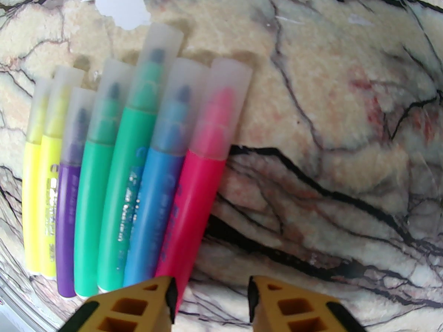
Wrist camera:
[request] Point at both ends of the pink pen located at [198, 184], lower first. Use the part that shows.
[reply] [165, 306] and [233, 59]
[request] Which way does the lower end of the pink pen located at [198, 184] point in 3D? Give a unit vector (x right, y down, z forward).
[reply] x=-0.27, y=0.95, z=0.13
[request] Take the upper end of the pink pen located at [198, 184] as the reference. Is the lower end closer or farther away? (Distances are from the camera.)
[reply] Farther away.
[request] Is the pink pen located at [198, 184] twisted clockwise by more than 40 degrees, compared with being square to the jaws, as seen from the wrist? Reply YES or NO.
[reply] NO
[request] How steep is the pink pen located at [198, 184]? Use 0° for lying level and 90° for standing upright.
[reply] 4 degrees.
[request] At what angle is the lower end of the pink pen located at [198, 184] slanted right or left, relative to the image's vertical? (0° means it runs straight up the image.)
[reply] Left by 15 degrees.
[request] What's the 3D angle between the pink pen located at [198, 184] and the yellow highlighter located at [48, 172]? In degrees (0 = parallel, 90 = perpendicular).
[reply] 3 degrees.
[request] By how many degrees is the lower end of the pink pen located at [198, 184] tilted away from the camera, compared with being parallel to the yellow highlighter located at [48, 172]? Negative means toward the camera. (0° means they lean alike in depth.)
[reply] -3
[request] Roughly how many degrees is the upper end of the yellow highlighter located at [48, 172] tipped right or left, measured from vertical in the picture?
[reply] Right by 4 degrees.
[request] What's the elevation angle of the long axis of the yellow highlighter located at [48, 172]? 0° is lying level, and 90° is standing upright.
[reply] 1 degree.
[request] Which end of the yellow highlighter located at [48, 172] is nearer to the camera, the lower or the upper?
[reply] The upper end.
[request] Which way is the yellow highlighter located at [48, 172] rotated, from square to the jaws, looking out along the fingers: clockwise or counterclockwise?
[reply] Clockwise.
